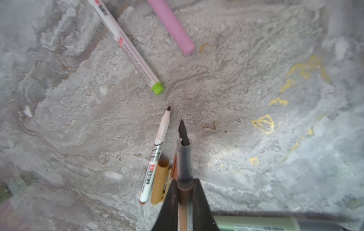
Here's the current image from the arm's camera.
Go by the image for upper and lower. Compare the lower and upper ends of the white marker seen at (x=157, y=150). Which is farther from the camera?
Lower
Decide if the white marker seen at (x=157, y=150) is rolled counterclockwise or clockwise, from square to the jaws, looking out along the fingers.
CW
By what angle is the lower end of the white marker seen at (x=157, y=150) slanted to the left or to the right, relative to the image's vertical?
16° left
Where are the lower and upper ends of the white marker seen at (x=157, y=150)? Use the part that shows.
(x=141, y=204) and (x=169, y=106)
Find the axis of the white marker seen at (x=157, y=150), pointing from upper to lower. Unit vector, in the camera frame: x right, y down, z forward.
(-0.31, 0.88, 0.37)
